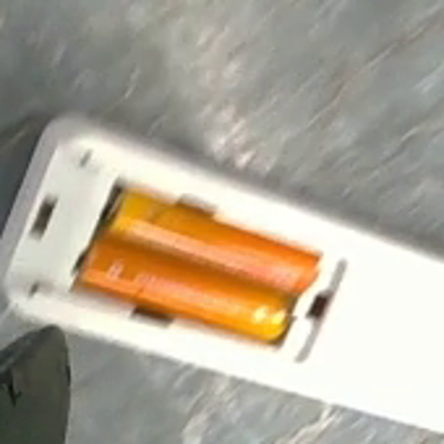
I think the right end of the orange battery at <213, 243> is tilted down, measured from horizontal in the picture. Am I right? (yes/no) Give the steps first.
Ends: right <315, 279>; left <111, 207>
Result: yes
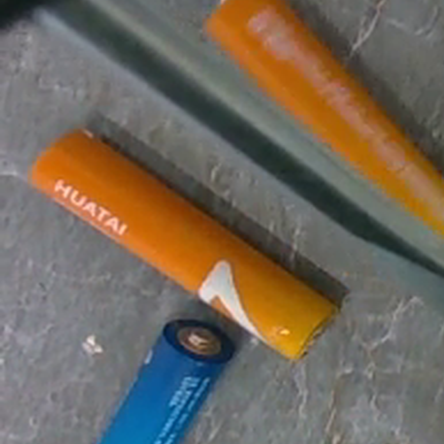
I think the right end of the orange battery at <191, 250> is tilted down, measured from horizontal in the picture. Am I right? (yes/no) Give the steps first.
Ends: right <314, 337>; left <48, 149>
Result: yes
